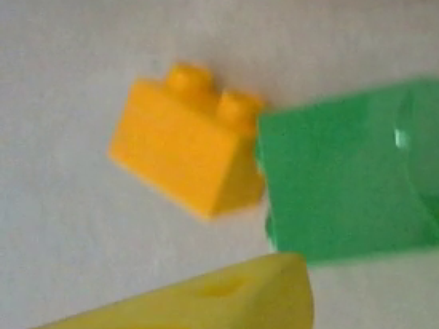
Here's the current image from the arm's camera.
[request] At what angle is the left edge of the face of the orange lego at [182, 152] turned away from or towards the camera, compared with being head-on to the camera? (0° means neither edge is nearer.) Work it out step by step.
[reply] Normal (right, down, forward): x=-0.67, y=0.03, z=-0.74
Result: 45° away.
